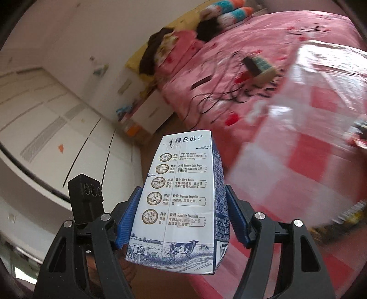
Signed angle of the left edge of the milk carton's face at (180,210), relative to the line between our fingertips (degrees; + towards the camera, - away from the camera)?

-14

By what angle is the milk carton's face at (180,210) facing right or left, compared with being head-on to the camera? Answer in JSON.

{"direction": "left", "degrees": 16}

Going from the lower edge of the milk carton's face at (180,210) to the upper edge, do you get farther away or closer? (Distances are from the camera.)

farther away

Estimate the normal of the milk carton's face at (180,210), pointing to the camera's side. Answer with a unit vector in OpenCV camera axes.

[-0.24, -0.73, -0.63]

